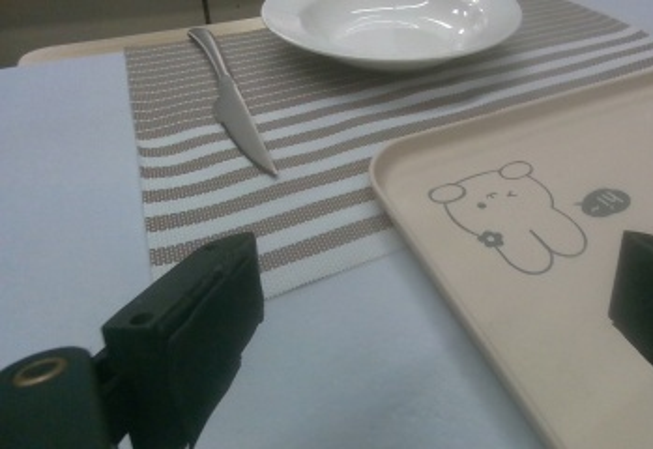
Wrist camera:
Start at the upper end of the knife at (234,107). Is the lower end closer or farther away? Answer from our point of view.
Closer
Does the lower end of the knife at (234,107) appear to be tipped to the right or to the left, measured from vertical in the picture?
To the right
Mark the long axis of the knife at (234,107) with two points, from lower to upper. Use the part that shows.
(263,179) and (201,26)
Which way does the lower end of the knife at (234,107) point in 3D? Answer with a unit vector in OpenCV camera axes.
x=0.33, y=0.66, z=-0.67
